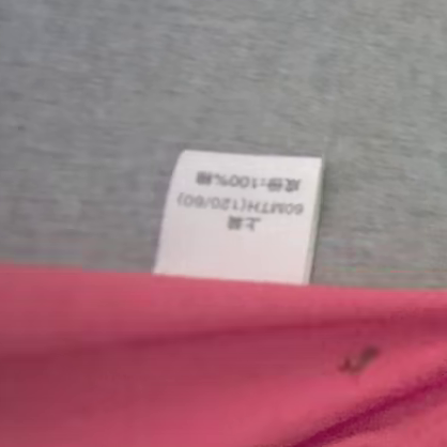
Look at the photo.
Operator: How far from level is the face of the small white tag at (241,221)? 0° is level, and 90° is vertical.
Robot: 4 degrees
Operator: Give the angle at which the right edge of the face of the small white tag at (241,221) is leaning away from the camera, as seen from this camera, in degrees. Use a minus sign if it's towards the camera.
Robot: -21
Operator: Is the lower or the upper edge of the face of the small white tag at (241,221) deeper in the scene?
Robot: Upper
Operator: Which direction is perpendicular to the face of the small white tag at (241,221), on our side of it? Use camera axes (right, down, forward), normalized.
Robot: [-0.35, -0.38, -0.85]
